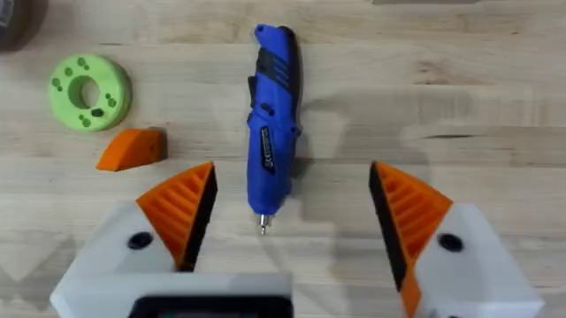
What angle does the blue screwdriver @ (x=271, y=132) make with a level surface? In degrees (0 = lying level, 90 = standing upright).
3 deg
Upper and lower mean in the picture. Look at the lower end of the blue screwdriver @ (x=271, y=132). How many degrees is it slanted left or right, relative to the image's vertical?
5 deg left
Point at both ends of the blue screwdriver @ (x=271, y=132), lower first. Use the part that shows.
(x=262, y=234) and (x=281, y=26)
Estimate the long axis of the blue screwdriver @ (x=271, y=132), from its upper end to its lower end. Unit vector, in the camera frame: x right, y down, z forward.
(-0.09, 1.00, 0.04)
